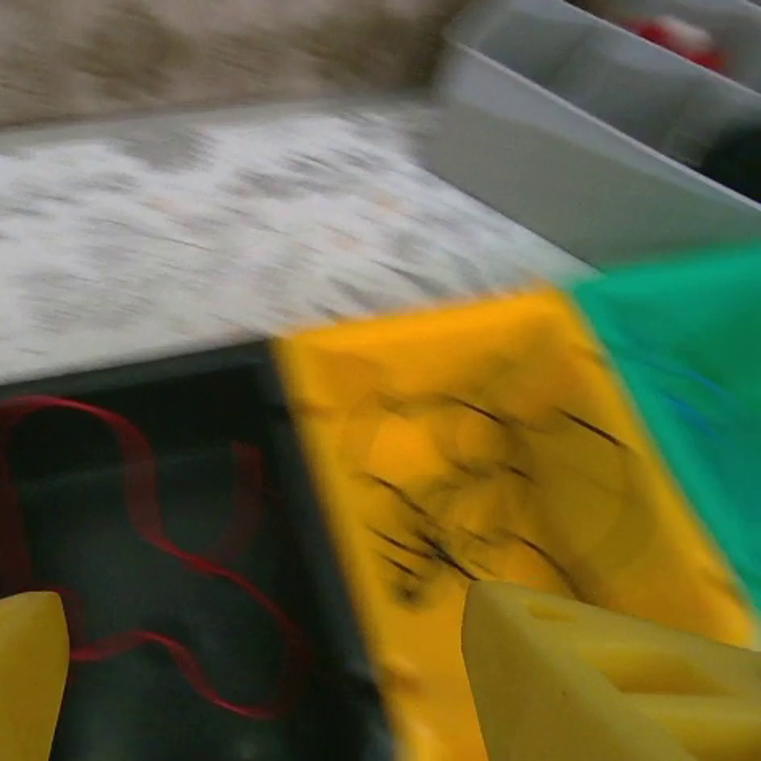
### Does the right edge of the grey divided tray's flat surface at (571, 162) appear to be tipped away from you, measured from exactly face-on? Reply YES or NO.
NO

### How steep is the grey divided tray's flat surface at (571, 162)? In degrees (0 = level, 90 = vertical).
86 degrees

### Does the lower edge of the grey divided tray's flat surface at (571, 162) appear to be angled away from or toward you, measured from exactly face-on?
away from me

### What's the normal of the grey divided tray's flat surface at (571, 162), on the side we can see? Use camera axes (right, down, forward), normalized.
(-0.55, 0.70, -0.47)

